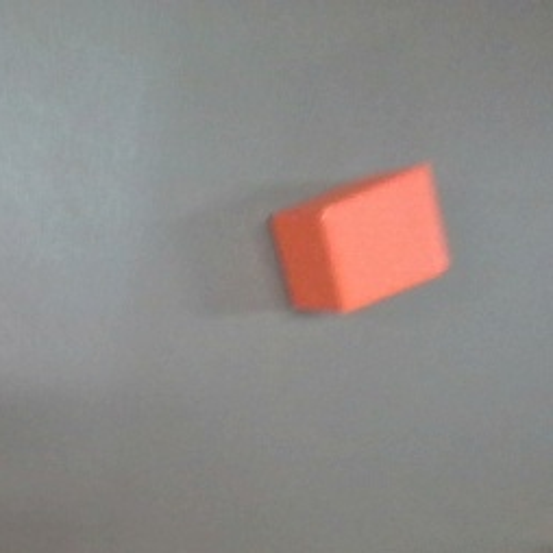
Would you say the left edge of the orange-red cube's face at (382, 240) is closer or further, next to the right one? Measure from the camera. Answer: Closer.
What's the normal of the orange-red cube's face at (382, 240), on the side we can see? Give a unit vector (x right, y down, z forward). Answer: [0.41, 0.09, -0.91]
